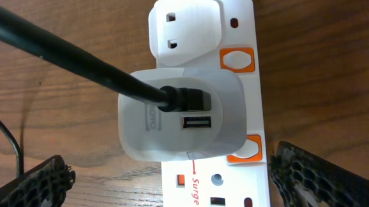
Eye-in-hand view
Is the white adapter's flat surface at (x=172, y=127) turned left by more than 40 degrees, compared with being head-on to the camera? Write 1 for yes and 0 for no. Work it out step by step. Normal (right, down, forward): (-0.20, -0.01, -0.98)
Result: 0
